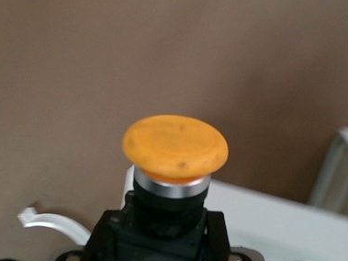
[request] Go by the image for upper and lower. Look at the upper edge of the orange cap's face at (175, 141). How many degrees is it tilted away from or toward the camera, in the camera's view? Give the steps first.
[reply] Normal (right, down, forward): (0.07, -0.85, -0.53)
Result: Away by 56°.
